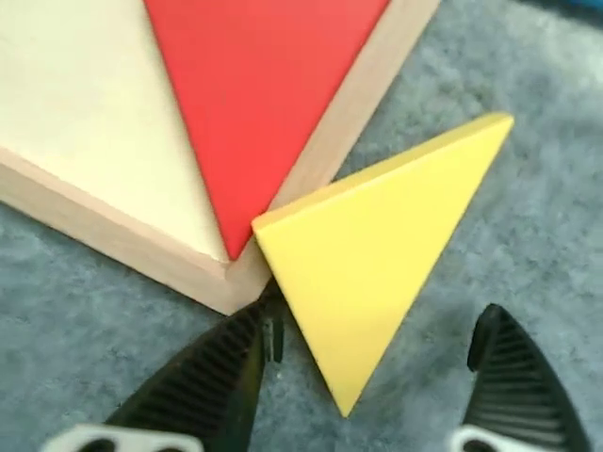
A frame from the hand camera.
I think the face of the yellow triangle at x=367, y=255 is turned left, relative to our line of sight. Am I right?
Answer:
no
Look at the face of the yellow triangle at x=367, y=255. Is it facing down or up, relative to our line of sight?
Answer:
down
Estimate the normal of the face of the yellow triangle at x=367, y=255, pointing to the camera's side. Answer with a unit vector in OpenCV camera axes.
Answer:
[0.20, 0.35, -0.92]
